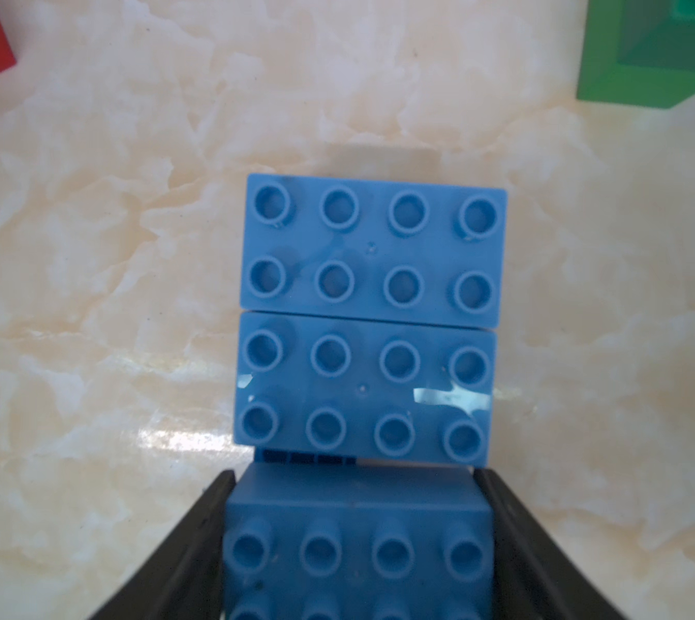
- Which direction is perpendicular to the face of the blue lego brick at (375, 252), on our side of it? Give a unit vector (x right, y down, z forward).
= x=-0.04, y=0.01, z=-1.00
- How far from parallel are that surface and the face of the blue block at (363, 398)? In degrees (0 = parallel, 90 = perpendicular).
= 0 degrees
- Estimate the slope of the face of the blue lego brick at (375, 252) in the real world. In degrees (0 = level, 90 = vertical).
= 2 degrees
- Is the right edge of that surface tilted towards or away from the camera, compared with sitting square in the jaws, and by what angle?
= 0 degrees
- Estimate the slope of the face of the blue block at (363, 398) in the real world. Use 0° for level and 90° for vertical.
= 2 degrees
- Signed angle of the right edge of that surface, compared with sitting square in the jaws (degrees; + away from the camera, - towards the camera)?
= 0
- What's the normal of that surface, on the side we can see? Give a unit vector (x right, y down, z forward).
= x=-0.03, y=0.01, z=-1.00
